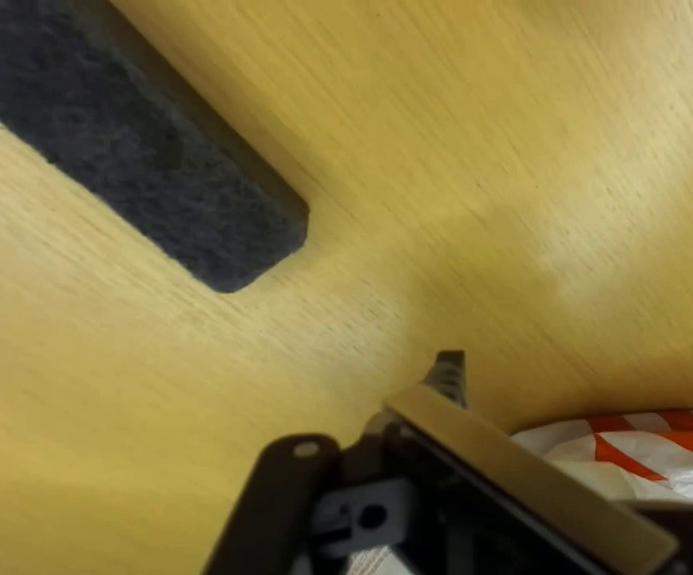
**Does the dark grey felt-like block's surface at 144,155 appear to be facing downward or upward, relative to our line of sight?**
Down

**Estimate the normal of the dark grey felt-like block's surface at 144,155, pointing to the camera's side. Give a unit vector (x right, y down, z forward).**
(-0.05, 0.50, -0.87)

